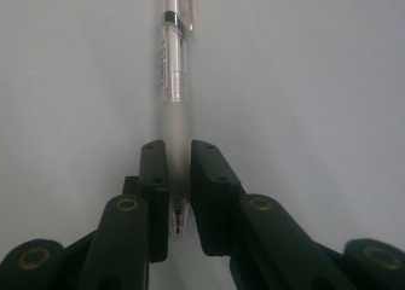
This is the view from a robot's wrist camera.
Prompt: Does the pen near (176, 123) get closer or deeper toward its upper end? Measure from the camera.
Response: deeper

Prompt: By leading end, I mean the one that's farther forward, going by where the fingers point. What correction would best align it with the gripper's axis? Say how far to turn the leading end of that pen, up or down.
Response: turn it down by 56°

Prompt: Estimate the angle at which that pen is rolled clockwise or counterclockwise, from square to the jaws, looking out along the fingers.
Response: counterclockwise by 1°

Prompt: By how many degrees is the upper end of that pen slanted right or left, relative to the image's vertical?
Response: left by 3°

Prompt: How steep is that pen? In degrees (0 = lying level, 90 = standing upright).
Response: 4°

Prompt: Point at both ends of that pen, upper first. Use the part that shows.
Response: (170, 0) and (181, 238)

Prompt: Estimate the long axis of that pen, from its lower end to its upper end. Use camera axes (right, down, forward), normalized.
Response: (-0.07, -0.96, 0.26)

